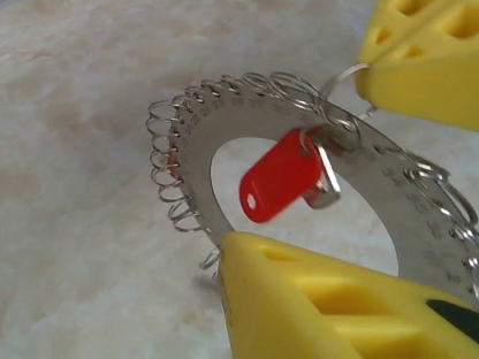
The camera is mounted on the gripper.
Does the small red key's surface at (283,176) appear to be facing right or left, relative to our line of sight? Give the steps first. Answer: Normal (right, down, forward): (-0.75, 0.22, -0.63)
Result: left
